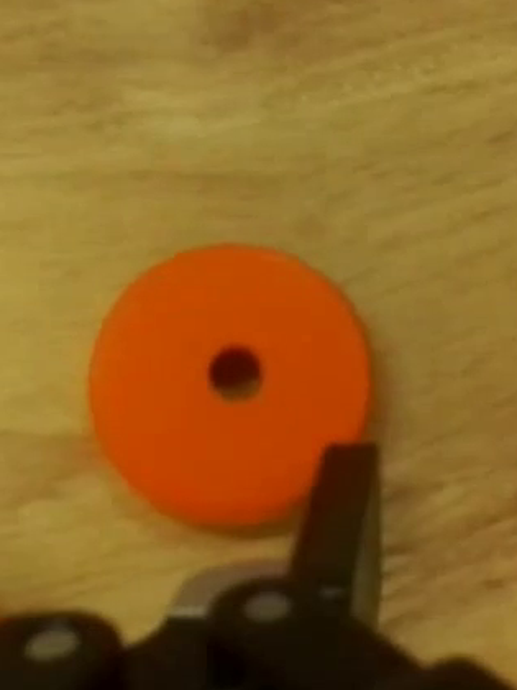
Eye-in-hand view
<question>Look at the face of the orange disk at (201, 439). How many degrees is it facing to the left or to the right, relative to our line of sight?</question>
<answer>0 degrees</answer>
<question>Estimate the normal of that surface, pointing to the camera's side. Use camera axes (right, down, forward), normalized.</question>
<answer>(0.05, -0.13, -0.99)</answer>
